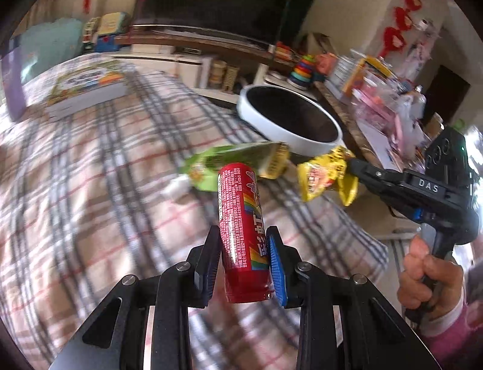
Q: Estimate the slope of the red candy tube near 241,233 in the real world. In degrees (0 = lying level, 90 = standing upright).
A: 3 degrees
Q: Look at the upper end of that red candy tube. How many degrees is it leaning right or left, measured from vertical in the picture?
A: Left by 7 degrees
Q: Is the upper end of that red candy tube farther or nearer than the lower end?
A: Farther
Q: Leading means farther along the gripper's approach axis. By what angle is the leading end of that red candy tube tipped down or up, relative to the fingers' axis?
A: Up by 43 degrees
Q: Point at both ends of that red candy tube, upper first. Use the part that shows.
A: 234,163 and 250,302
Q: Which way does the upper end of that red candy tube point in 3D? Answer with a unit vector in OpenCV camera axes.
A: (-0.11, -0.84, 0.52)
